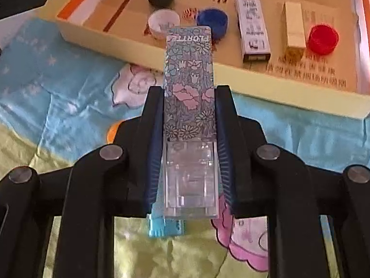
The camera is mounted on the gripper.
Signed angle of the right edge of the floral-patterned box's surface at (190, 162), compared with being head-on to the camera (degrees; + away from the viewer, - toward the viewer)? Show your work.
Normal (right, down, forward): [-0.07, -0.15, -0.99]
Result: -3
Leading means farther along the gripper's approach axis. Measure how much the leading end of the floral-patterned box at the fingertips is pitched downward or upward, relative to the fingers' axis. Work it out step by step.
Ends: upper (190, 26); lower (190, 221)
Axis, lower to upper (right, down, forward): [0.01, -0.98, 0.19]
Fingers: [0.02, -0.62, 0.79]
Result: 41° up
